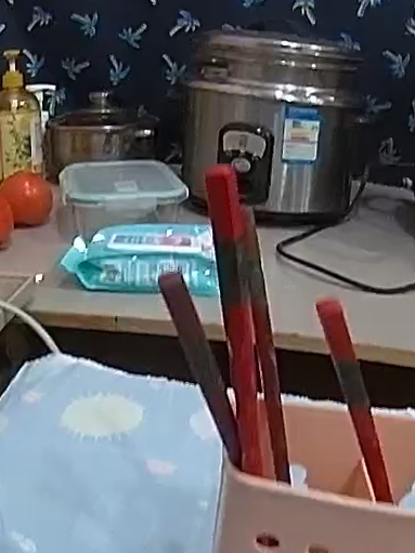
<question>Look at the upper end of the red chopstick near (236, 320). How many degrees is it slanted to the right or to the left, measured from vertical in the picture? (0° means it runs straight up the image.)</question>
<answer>left by 7 degrees</answer>
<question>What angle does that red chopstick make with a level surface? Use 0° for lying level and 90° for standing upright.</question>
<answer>79 degrees</answer>
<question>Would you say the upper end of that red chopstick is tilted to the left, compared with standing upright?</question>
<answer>yes</answer>
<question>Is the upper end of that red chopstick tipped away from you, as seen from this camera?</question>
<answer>no</answer>
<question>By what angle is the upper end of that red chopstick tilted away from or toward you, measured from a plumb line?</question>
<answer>0 degrees</answer>
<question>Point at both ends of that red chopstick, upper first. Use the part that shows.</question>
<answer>(217, 164) and (253, 476)</answer>
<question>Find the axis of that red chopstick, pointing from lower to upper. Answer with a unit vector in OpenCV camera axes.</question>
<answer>(-0.12, -0.92, -0.37)</answer>
